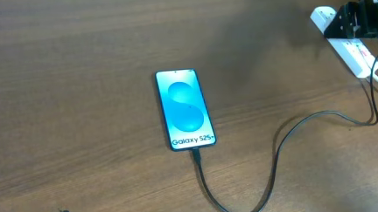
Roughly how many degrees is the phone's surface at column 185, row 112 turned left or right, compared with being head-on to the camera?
9° right
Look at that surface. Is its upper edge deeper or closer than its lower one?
deeper
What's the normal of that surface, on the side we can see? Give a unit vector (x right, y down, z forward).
(0.15, -0.57, -0.81)
